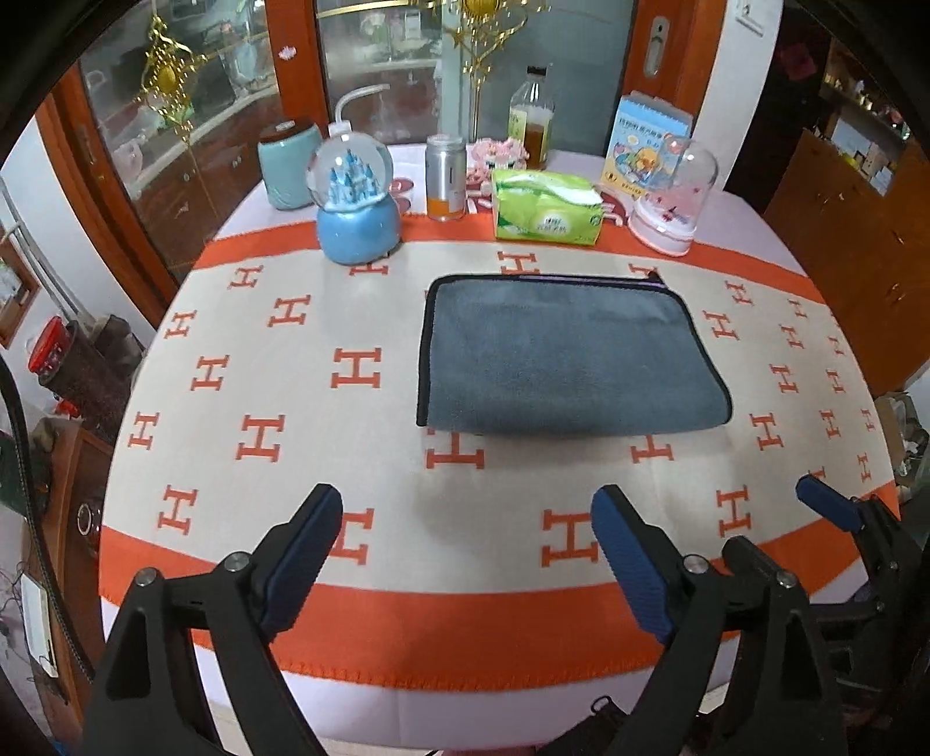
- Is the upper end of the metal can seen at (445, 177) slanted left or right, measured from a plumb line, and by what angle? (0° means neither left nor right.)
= right by 1 degree
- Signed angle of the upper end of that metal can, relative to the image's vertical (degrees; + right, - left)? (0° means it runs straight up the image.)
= 1
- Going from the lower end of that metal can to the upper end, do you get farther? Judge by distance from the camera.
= no
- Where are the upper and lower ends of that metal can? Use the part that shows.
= (446, 134) and (445, 220)
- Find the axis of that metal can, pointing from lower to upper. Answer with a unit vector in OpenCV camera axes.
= [0.04, -0.65, -0.76]
